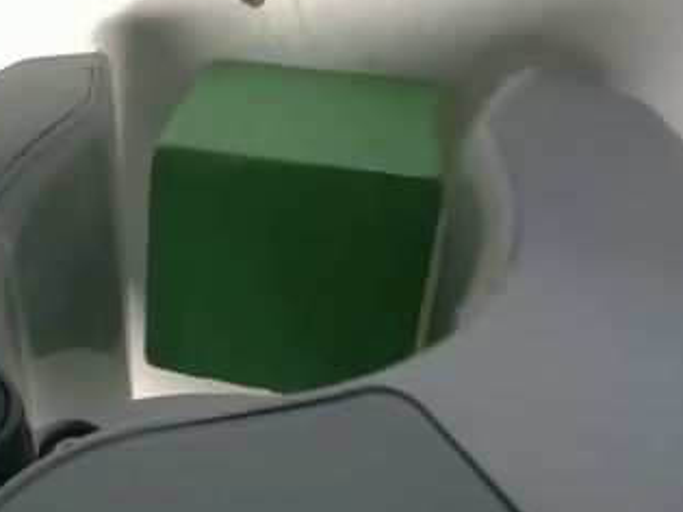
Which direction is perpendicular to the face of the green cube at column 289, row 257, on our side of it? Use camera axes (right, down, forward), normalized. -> (-0.06, 0.35, -0.93)
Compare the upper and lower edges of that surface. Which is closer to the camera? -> upper
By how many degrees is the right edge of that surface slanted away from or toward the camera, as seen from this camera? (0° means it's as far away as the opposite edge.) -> toward by 7°
